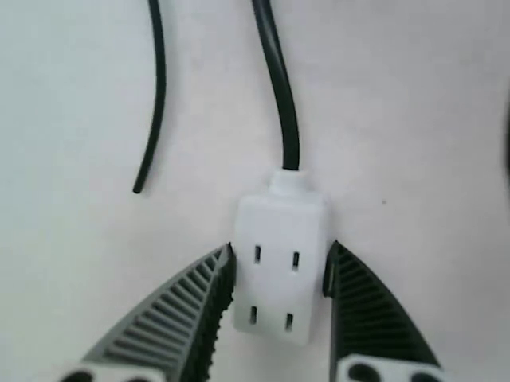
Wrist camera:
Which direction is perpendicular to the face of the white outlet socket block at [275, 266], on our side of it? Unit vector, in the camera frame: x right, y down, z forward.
(-0.26, 0.16, -0.95)
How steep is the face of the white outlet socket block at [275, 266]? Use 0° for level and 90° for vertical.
8°
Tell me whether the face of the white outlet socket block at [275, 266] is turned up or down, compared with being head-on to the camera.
down
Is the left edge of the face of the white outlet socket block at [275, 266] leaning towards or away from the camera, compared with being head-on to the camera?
away
